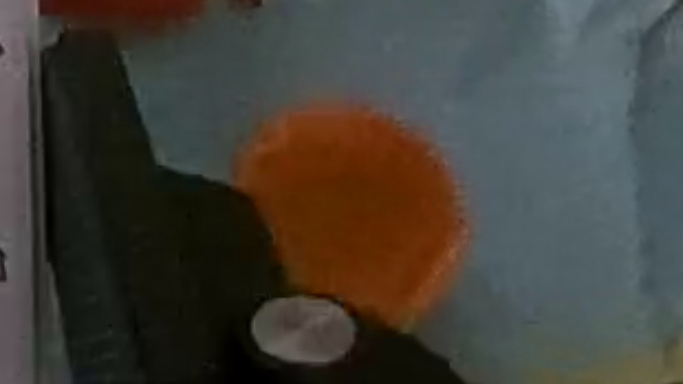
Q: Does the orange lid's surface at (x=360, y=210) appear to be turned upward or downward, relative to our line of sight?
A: up
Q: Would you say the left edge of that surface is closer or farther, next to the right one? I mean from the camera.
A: closer
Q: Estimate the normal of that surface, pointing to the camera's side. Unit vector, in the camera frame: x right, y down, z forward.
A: x=0.39, y=-0.31, z=-0.87
